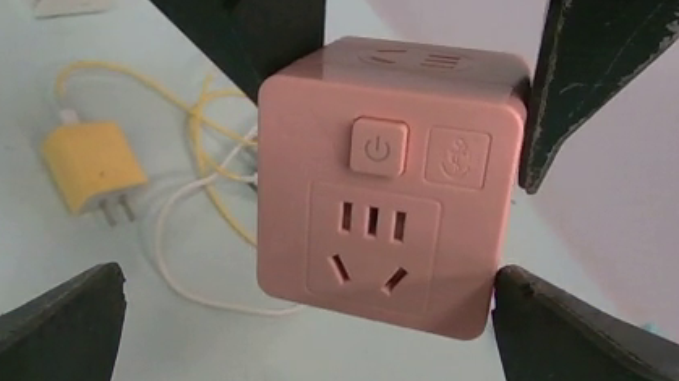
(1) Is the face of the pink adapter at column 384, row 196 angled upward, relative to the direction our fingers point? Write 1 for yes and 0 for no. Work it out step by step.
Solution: Normal (right, down, forward): (-0.33, 0.32, -0.89)
Fingers: (-0.03, -0.76, 0.65)
Result: 1
